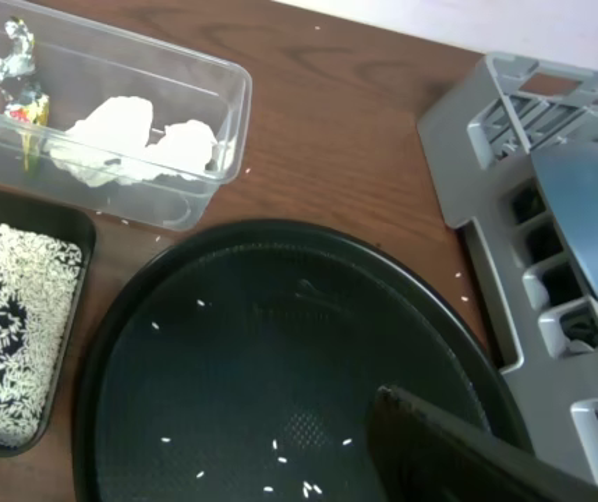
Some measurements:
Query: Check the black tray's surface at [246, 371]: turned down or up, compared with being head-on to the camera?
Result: Up
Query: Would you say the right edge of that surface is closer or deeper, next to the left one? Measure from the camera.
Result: Deeper
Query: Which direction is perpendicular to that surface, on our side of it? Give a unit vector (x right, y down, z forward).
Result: [0.43, -0.46, -0.78]
